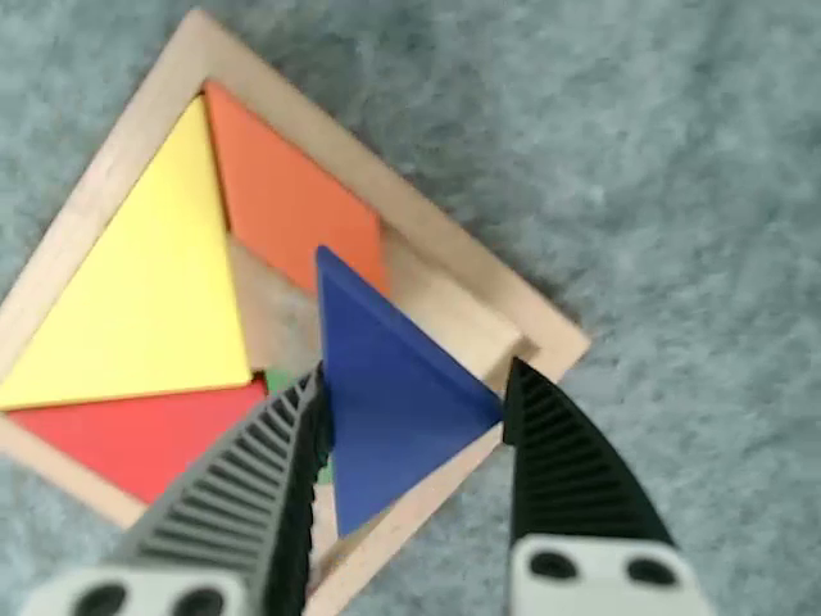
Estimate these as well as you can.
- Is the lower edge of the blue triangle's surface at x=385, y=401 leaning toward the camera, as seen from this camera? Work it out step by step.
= Normal (right, down, forward): (-0.05, 0.43, -0.90)
Result: No
